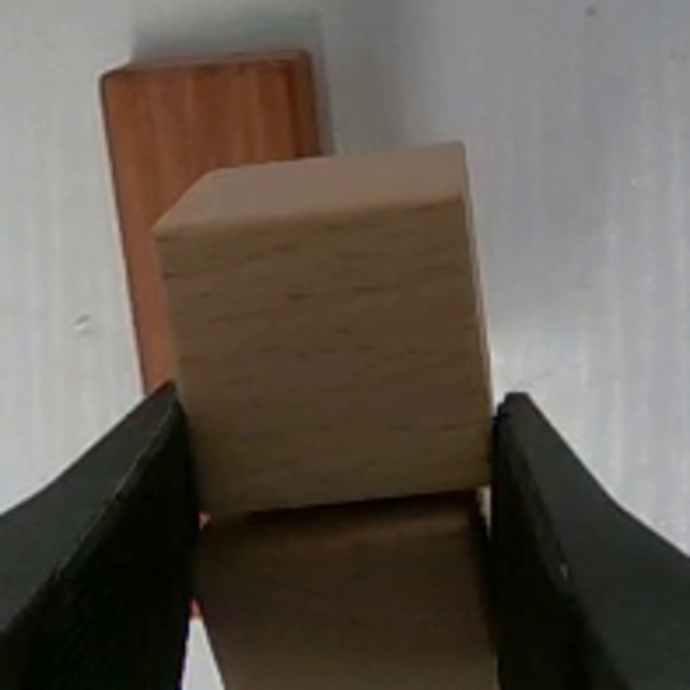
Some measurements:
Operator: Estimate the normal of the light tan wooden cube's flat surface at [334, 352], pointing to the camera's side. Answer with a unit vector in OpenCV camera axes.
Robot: [-0.05, 0.33, -0.94]
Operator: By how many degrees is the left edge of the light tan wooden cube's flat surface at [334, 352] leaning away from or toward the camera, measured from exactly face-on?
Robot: 4 degrees away
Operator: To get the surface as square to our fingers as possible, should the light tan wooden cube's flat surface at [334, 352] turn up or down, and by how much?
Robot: Turn it 35 degrees down
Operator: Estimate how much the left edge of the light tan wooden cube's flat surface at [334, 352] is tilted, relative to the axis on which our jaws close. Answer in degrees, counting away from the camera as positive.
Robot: 0
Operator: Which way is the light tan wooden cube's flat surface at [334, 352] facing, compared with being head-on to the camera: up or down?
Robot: Down
